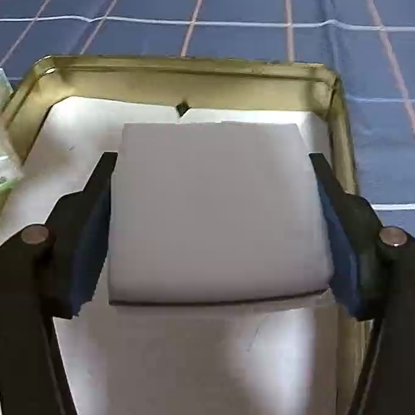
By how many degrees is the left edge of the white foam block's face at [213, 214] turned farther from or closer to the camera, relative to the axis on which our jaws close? 2 degrees closer to the camera
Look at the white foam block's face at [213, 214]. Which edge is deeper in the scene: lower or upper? The upper edge
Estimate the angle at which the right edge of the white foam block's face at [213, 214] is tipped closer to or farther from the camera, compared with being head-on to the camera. 3 degrees farther from the camera
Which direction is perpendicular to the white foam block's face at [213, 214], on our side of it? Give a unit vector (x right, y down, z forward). (0.03, -0.53, -0.85)
